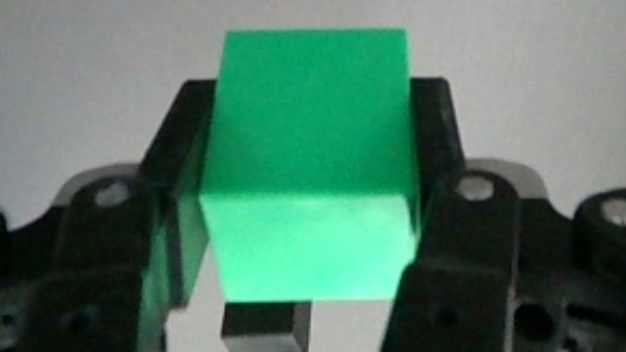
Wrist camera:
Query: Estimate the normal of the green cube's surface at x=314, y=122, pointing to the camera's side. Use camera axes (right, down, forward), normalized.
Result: x=-0.09, y=-0.53, z=-0.84
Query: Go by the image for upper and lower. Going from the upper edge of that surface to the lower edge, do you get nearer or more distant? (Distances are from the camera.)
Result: Nearer
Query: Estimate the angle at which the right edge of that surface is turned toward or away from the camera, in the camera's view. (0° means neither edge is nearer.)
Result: Toward by 6°
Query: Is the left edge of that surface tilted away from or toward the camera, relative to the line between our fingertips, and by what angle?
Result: Away by 1°
